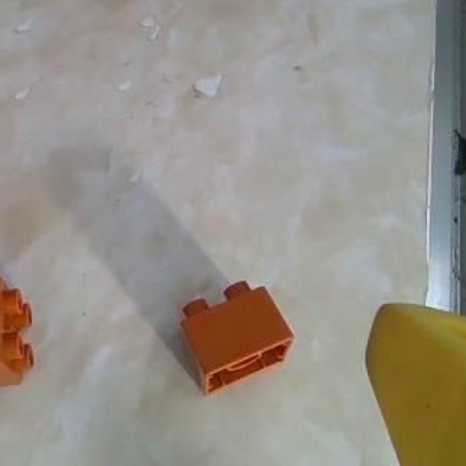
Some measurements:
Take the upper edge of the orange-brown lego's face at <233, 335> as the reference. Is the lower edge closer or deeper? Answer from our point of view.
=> Closer.
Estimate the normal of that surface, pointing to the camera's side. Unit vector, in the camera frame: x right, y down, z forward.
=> [0.03, -0.44, -0.90]
